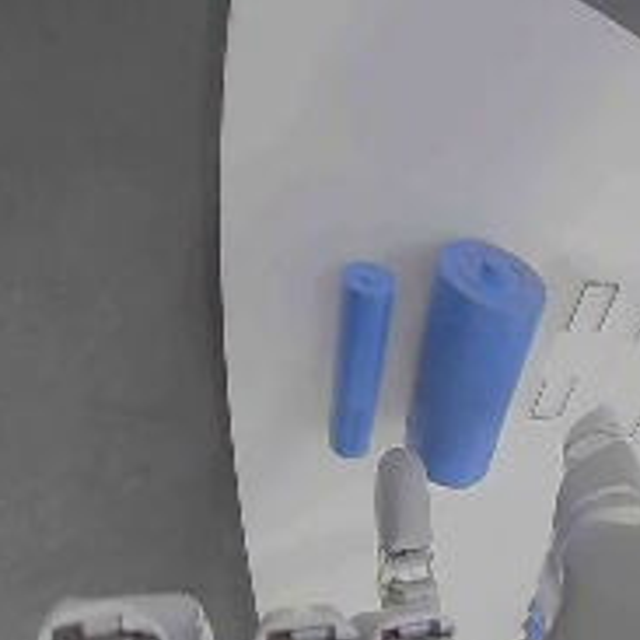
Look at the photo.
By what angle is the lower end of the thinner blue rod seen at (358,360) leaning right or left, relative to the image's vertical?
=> 7° left
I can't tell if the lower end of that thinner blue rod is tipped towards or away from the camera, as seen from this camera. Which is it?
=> away from the camera
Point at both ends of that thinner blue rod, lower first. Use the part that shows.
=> (348,457) and (371,263)
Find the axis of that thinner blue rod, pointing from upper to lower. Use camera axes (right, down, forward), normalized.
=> x=-0.06, y=0.84, z=0.54
